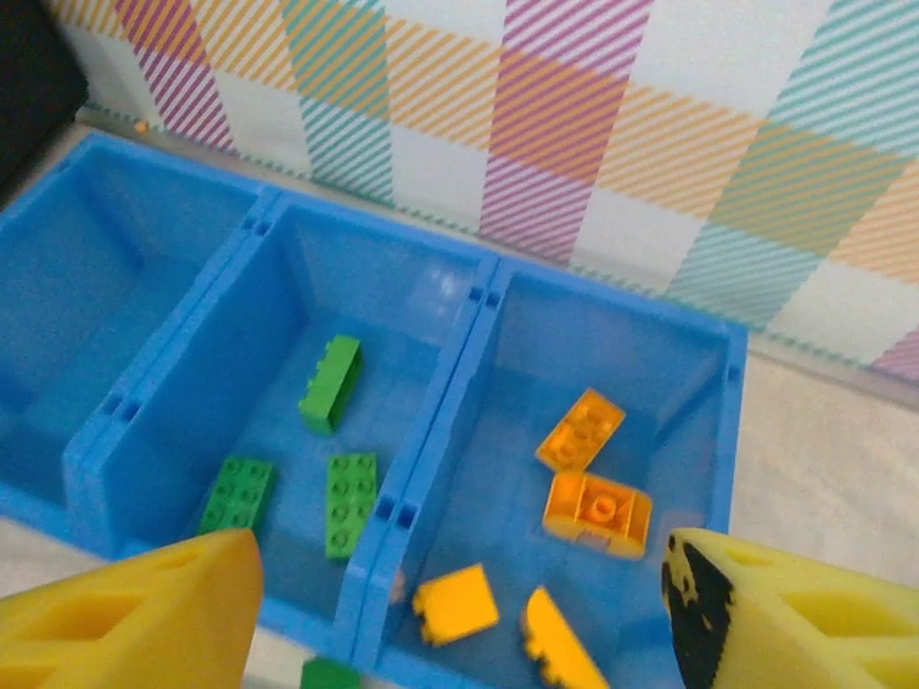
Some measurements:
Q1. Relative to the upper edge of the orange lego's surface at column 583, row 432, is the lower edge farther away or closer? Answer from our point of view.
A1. Closer.

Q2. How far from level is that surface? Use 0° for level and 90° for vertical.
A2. 5 degrees.

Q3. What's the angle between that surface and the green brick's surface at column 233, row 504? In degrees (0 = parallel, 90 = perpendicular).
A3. 8 degrees.

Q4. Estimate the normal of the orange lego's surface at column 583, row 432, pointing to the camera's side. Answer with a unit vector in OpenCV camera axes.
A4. (-0.03, -0.50, -0.86)

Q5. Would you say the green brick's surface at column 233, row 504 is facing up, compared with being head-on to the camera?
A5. Yes.

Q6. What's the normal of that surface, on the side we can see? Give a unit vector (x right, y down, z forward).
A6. (0.11, -0.50, -0.86)

